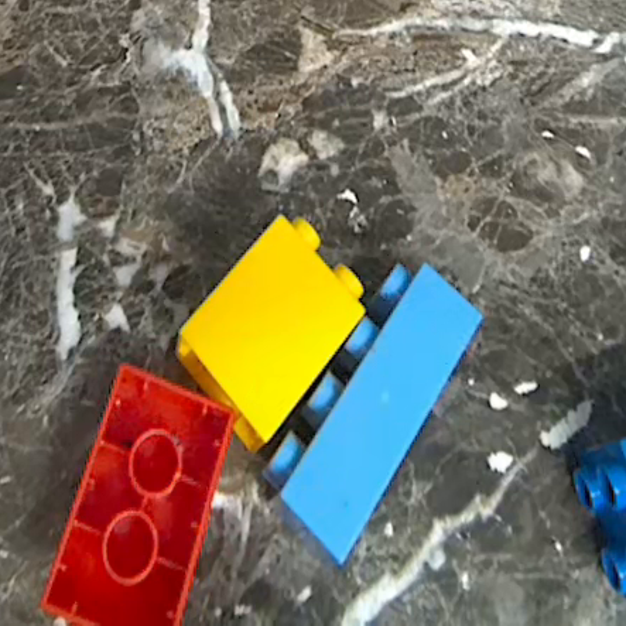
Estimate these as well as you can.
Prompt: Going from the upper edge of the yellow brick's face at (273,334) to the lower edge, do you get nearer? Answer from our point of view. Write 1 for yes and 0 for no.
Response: 1

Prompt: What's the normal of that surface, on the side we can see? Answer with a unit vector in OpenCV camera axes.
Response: [0.15, -0.19, -0.97]

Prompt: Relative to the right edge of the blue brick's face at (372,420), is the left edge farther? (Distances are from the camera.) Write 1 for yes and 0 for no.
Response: 0

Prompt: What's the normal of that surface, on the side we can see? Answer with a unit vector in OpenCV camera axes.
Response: [0.15, -0.18, -0.97]

